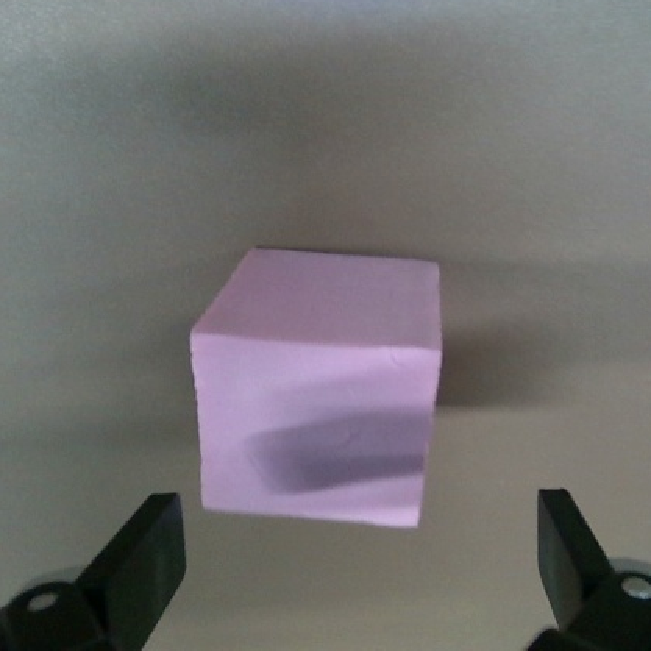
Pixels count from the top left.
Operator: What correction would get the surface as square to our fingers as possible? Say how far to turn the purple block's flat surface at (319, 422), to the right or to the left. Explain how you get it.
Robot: Normal (right, down, forward): (-0.17, 0.42, -0.89)
Fingers: (0.11, -0.19, 0.97)
Result: turn it right by 4 degrees
